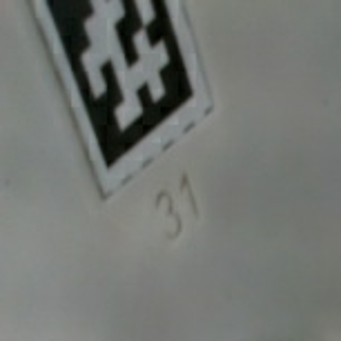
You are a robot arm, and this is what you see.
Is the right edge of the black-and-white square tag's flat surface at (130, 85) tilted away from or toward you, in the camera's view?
Toward.
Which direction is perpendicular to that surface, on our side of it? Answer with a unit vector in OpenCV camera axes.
x=-0.18, y=0.18, z=-0.97
